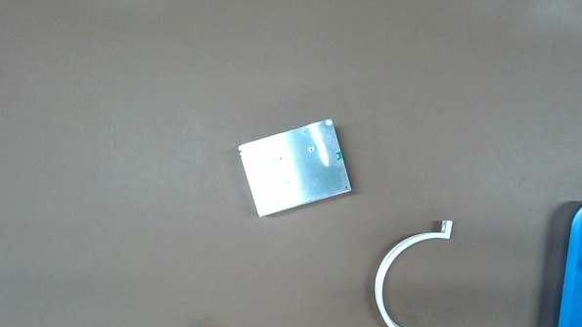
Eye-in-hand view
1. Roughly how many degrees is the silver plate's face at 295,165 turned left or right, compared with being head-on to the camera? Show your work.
Normal (right, down, forward): [-0.10, -0.08, -0.99]
Result: 5° left
